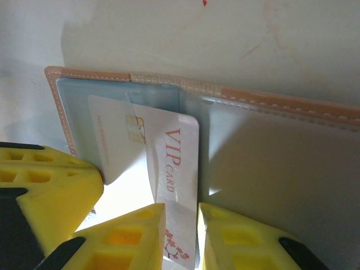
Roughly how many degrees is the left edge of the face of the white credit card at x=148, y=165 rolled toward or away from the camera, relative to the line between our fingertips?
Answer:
30° away from the camera.
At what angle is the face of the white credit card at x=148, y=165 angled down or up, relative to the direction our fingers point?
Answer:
0°.
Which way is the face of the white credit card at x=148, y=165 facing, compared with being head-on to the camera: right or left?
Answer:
Left.
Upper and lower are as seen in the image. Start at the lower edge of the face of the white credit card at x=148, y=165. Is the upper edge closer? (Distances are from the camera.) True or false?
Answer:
True.
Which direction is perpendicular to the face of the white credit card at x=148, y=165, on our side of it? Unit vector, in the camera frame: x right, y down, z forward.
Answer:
x=-0.50, y=0.39, z=-0.77
